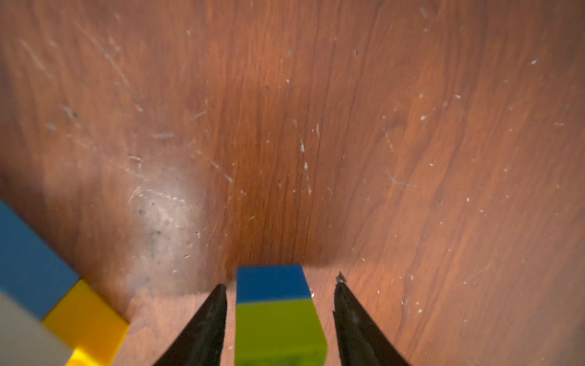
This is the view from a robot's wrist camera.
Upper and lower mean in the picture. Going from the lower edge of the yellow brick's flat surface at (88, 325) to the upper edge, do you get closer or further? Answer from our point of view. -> further
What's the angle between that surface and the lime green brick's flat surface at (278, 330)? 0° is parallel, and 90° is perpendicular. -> 62 degrees
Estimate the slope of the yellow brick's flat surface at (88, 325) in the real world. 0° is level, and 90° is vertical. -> 87 degrees
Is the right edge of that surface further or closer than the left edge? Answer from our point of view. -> further
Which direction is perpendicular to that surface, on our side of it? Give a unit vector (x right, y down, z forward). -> x=0.90, y=-0.43, z=0.00
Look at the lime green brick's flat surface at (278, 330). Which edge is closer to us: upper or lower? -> the lower edge
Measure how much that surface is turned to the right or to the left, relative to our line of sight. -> 4 degrees to the right
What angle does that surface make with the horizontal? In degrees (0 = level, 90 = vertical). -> 89 degrees
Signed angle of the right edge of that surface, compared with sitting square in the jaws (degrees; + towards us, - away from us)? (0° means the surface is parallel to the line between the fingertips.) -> -4
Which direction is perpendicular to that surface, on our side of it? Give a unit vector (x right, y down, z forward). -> x=0.08, y=-0.94, z=-0.34
